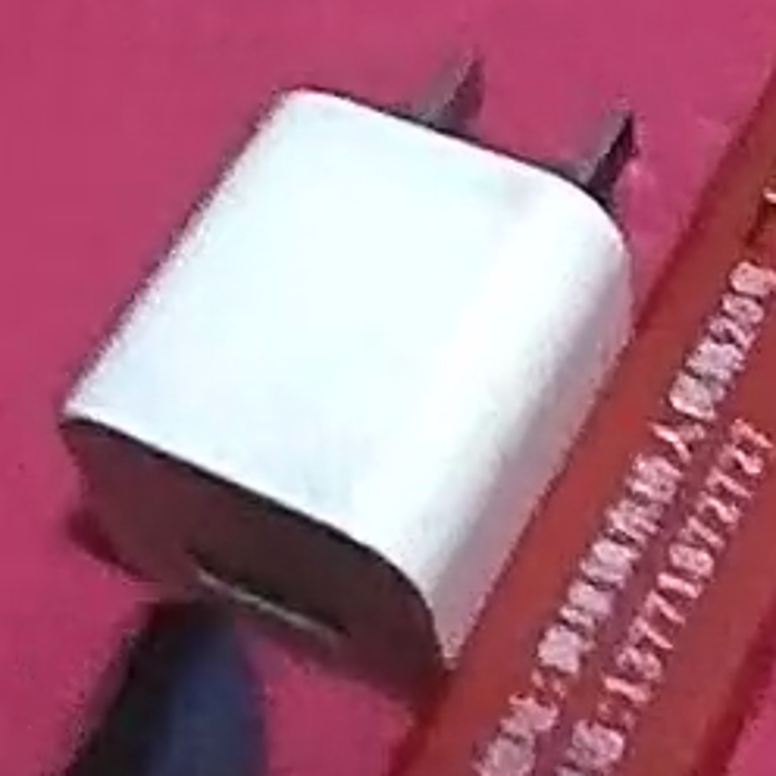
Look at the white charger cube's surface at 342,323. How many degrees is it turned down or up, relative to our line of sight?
31 deg up
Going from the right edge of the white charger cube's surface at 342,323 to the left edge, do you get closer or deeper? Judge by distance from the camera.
deeper
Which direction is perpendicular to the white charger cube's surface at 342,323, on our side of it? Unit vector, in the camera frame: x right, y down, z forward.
[-0.13, -0.48, -0.87]
